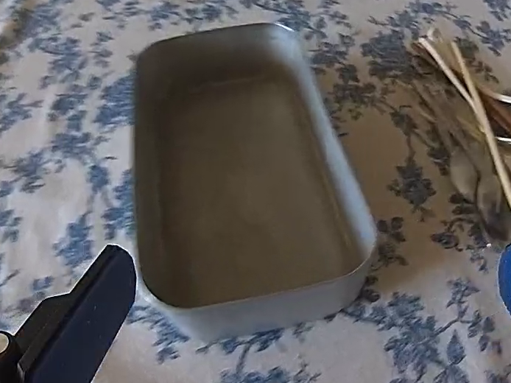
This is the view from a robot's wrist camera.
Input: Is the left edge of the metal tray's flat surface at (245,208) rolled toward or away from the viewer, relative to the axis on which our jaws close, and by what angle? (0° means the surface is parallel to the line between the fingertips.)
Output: 1° toward the viewer
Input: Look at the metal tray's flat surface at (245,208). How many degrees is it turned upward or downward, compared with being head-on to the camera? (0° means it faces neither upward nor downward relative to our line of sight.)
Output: 31° upward
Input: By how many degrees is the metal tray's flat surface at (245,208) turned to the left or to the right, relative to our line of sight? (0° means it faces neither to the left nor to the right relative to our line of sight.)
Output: 6° to the left
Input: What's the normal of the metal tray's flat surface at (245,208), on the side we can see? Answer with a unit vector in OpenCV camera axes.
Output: (-0.08, -0.55, -0.83)
